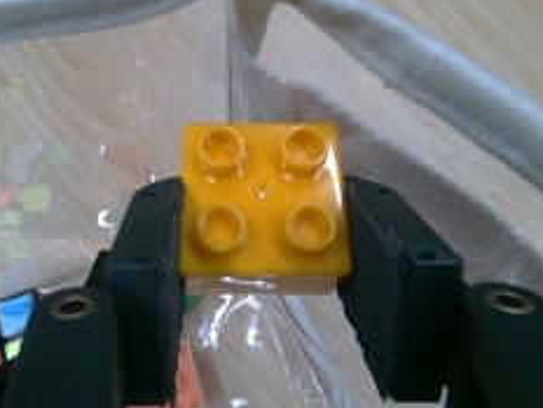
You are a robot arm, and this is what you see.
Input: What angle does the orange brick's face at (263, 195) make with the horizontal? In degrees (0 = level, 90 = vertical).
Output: 2 deg
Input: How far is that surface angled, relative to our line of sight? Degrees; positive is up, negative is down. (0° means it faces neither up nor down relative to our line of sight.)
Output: 22
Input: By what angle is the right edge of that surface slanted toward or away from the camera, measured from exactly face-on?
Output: 0 deg
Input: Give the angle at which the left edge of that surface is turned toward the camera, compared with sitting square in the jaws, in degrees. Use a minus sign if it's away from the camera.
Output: -5
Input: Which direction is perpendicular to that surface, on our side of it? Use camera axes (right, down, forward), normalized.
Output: [0.02, -0.35, -0.93]
